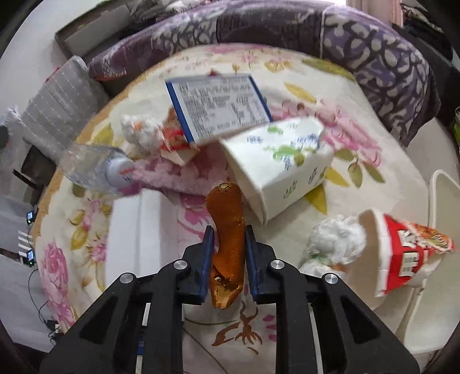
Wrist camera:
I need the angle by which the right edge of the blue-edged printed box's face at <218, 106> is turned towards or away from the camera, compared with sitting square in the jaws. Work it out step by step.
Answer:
Normal (right, down, forward): x=0.47, y=-0.10, z=-0.87
Line between the fingertips: x=1.00, y=0.00, z=0.00
Result: 28° away
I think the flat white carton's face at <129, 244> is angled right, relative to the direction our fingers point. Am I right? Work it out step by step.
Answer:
Normal (right, down, forward): x=-0.29, y=-0.43, z=-0.85
Fingers: x=0.00, y=-0.25, z=0.97
Result: no
